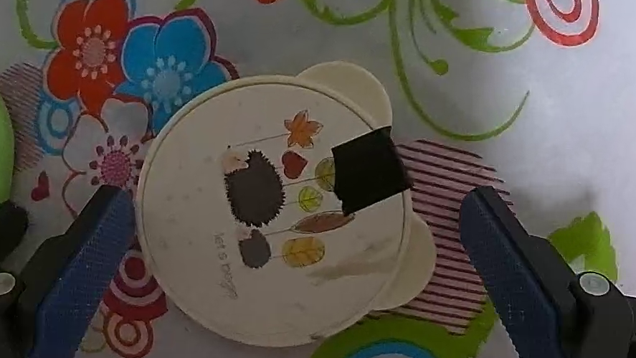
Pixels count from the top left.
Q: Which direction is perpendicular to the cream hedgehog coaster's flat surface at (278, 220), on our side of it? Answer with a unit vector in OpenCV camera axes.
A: x=-0.02, y=-0.01, z=-1.00
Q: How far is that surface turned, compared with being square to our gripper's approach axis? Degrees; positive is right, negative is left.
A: -5
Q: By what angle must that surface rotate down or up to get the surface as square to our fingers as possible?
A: turn it down by 29 degrees
